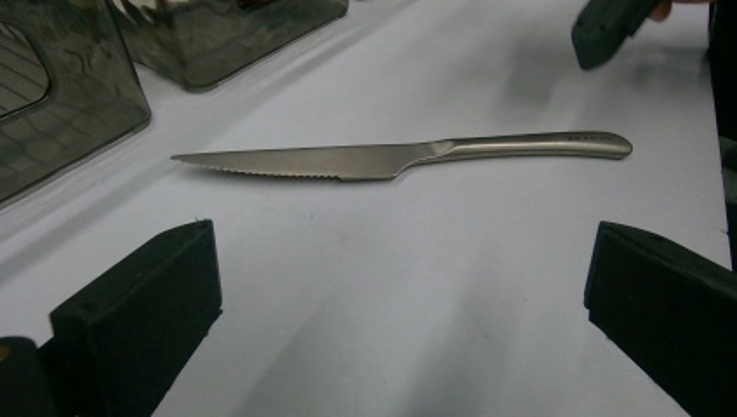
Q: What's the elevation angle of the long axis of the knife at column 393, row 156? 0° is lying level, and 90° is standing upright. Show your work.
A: Ends: right column 632, row 139; left column 174, row 172
Axis, left to right (right, down, forward): (0.97, -0.10, 0.23)
Up: (0.11, -0.64, -0.76)
Result: 0°.
